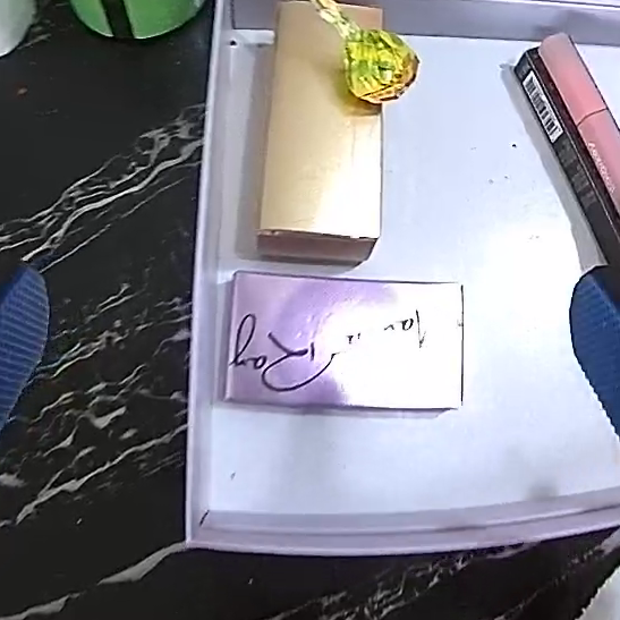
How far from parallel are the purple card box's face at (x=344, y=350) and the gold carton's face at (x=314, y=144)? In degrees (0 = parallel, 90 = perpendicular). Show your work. Normal (right, down, forward): [0.09, -0.11, -0.99]
Other normal: [0.06, -0.15, -0.99]
Result: 3°
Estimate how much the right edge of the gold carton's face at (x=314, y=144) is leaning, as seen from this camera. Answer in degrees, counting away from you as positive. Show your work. Normal (right, down, forward): [0.06, -0.15, -0.99]
Result: 4
